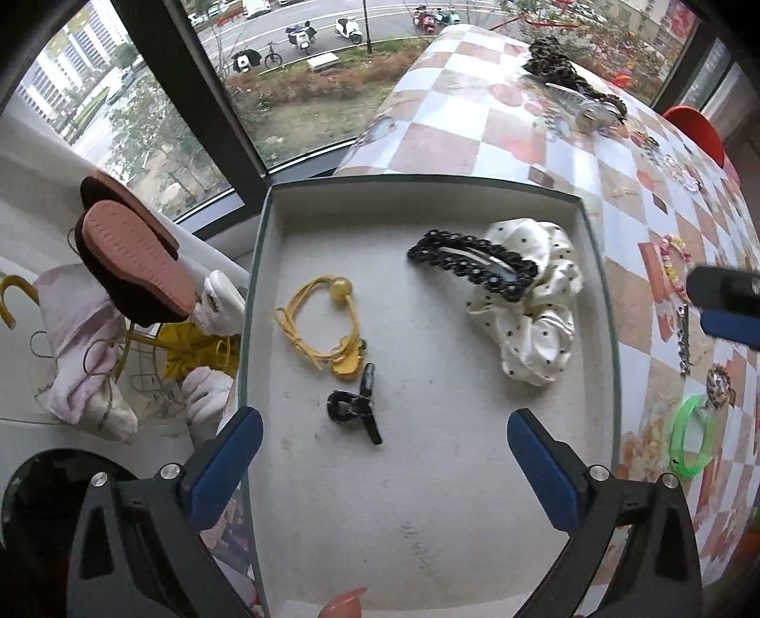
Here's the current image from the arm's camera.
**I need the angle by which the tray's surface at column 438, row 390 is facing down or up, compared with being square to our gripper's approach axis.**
28 deg up.

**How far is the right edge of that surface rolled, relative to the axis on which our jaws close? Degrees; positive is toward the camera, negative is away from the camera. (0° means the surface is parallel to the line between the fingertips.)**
3

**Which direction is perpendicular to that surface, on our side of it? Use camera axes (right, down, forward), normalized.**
x=-0.05, y=-0.27, z=-0.96

